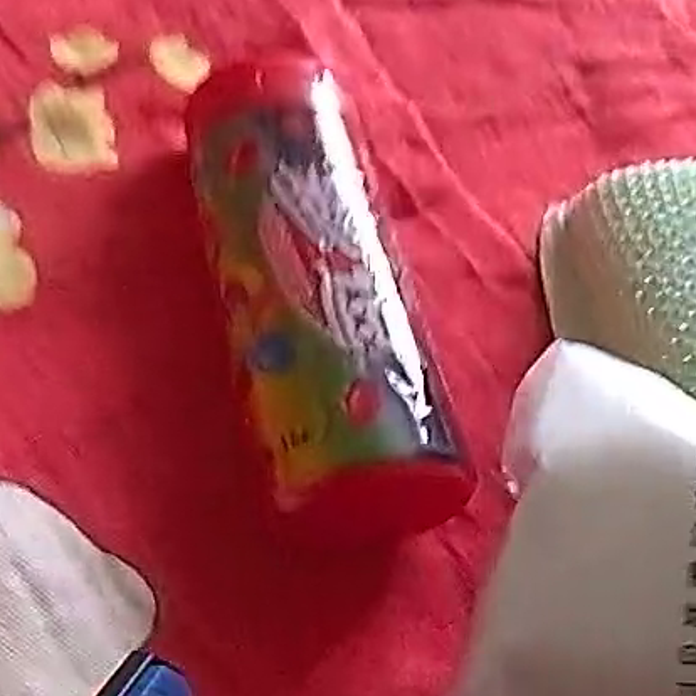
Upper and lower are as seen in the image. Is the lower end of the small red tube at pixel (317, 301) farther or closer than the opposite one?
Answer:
closer
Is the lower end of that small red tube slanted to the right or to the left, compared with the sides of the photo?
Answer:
to the right
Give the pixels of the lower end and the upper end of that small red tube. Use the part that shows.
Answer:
(394, 541) and (249, 58)
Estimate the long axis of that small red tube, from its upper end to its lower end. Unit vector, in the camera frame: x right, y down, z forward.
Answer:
x=0.26, y=0.81, z=-0.53
